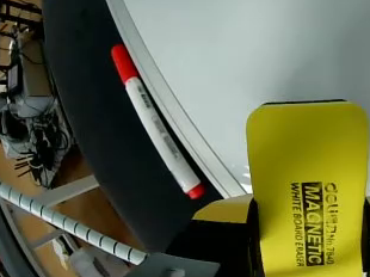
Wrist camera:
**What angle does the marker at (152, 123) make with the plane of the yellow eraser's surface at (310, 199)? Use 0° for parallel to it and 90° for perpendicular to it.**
1°

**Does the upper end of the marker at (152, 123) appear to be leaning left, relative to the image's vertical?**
yes

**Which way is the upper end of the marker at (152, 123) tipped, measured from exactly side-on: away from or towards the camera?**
away from the camera

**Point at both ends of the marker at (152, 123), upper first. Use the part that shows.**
(116, 45) and (199, 197)

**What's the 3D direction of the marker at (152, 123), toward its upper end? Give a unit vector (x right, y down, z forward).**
(-0.53, -0.83, 0.16)

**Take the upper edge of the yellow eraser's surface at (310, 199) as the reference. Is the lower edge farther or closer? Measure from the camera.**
farther

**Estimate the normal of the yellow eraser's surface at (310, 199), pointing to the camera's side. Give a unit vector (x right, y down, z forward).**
(-0.49, 0.16, -0.86)

